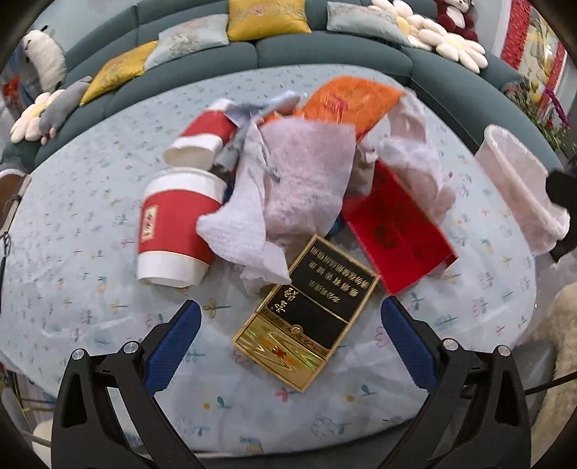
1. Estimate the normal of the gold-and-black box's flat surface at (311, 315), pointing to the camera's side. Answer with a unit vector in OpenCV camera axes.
x=-0.01, y=-0.44, z=-0.90
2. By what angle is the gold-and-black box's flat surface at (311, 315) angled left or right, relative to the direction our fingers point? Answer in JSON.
{"direction": "left", "degrees": 1}
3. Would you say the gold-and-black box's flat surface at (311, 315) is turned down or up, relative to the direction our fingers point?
Up
